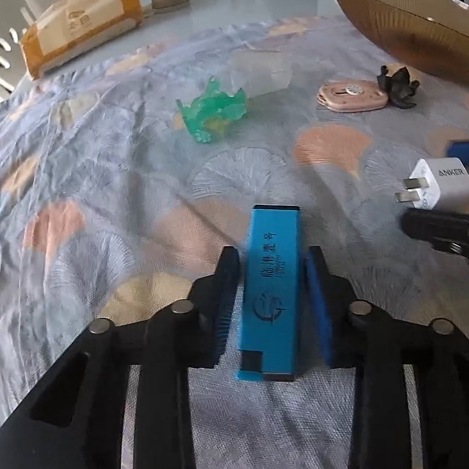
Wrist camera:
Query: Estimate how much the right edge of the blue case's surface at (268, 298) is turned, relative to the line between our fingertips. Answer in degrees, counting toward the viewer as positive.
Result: 4
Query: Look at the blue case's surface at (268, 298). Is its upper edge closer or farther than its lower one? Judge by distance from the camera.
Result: farther
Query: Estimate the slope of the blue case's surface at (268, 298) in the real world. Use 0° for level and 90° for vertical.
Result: 3°
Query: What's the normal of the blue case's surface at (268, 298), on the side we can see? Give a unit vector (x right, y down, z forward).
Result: [-0.15, -0.48, -0.86]
